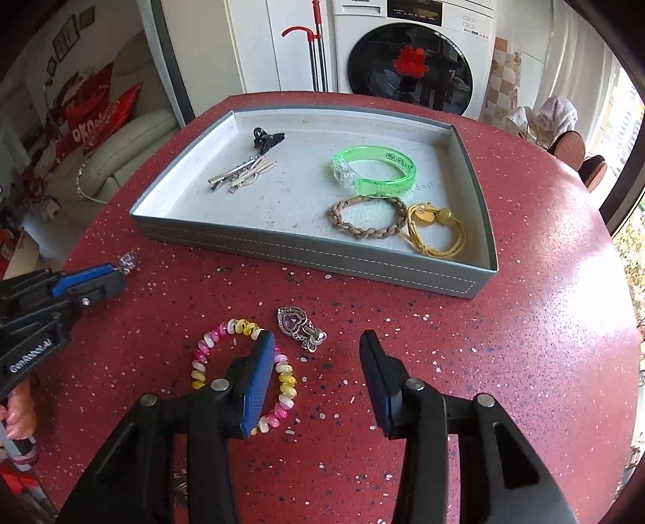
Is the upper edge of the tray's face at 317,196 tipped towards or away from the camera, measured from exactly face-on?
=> away
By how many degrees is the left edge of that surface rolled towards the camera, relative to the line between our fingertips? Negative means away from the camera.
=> -5
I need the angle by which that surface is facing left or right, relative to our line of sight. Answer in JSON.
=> {"direction": "left", "degrees": 7}
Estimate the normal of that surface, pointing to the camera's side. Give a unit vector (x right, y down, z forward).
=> x=-0.06, y=-0.56, z=-0.82
